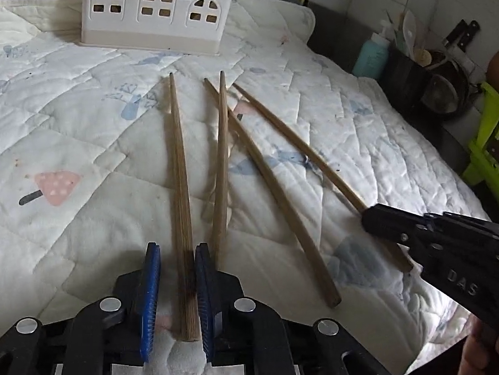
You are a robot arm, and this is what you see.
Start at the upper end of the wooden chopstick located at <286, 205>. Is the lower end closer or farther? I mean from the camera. Closer
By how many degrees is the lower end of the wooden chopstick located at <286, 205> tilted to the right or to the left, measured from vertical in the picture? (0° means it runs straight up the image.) Right by 29 degrees
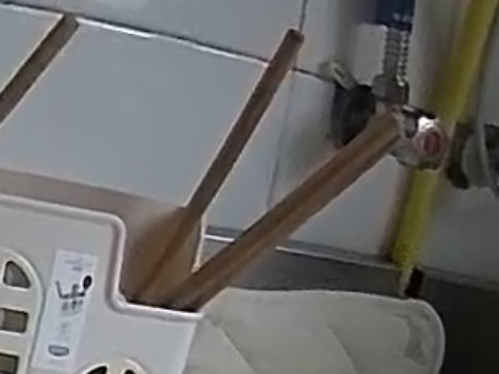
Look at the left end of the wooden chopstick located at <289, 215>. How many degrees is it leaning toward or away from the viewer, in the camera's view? Away by 15 degrees
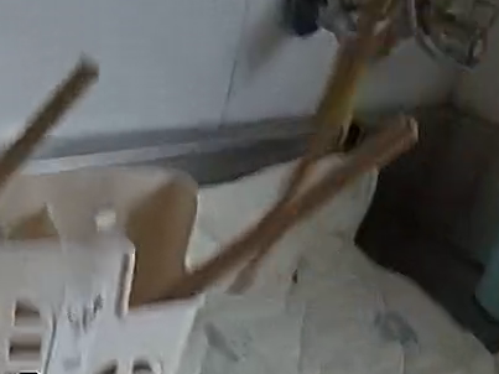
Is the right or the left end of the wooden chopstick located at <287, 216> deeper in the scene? Left
